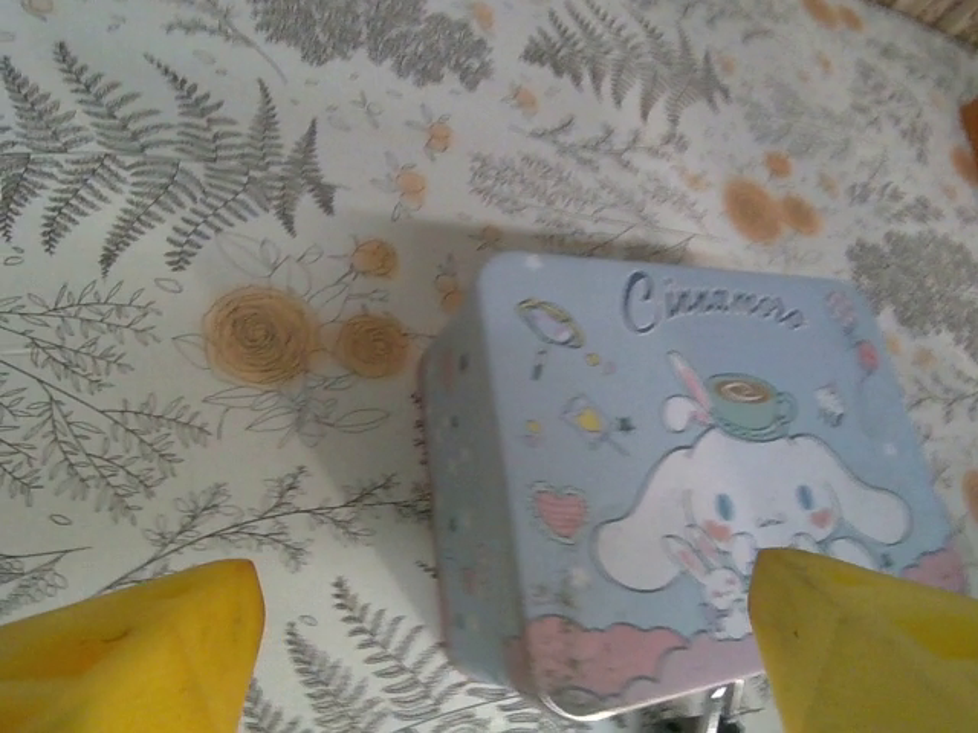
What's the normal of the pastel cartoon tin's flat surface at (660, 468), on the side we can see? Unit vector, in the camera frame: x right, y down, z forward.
[0.36, -0.34, -0.87]
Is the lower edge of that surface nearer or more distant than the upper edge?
nearer
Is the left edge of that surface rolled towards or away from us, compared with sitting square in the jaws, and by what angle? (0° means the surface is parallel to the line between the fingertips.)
towards by 23 deg
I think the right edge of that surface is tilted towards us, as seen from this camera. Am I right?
nope
